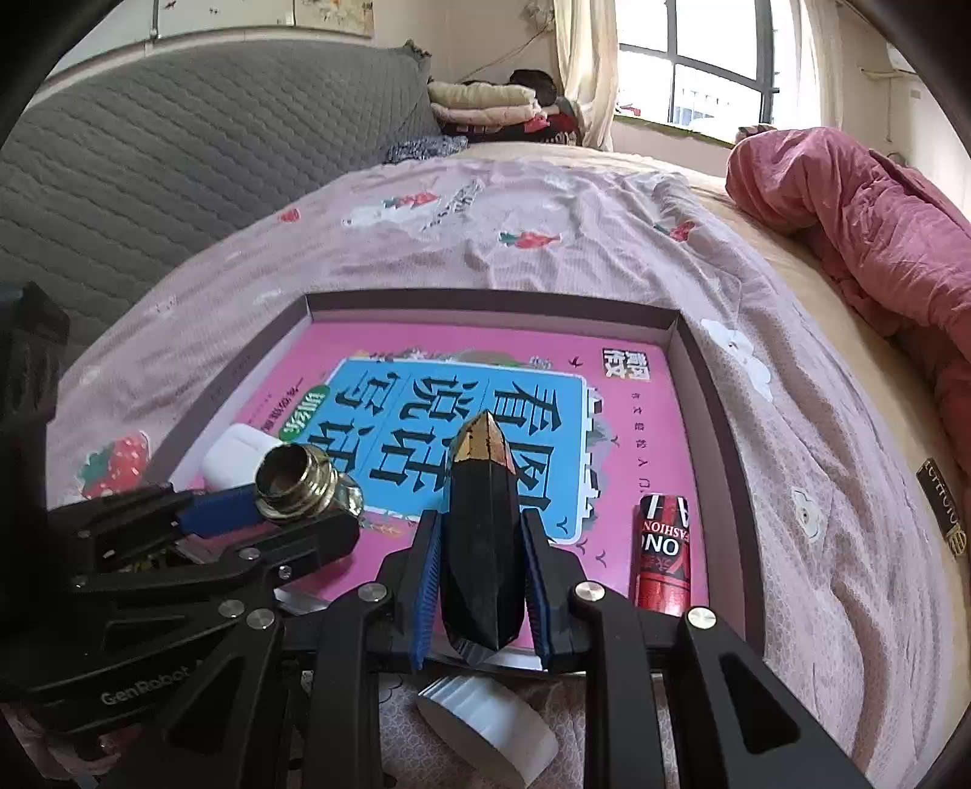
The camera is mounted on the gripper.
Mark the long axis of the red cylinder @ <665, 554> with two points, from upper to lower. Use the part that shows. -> <665, 493> and <660, 616>
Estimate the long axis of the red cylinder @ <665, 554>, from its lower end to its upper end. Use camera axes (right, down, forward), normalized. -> (0.26, -0.68, 0.69)
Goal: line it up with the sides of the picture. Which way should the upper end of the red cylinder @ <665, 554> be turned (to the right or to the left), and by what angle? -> Turn it 2° left
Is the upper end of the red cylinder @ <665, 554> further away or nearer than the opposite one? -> Further away
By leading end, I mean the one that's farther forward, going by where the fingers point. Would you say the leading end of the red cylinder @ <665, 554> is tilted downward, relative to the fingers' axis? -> No
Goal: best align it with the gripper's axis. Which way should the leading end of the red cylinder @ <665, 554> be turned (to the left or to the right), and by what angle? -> Turn it 18° left
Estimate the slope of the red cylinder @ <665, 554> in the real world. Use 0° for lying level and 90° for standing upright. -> 0°
